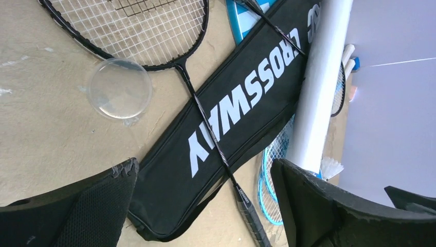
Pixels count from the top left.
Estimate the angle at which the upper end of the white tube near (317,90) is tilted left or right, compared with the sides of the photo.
12° right
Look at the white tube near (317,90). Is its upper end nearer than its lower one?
No
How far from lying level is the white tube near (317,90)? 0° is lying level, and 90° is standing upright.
3°
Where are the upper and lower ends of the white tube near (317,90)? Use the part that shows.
(337,0) and (300,168)
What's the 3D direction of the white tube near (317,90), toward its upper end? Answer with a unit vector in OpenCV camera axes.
x=0.25, y=-0.97, z=0.08
